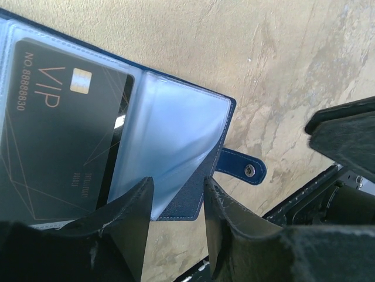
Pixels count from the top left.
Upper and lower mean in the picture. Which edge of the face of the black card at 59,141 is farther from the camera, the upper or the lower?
lower
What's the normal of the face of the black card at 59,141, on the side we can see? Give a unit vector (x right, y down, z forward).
x=0.55, y=0.26, z=-0.79
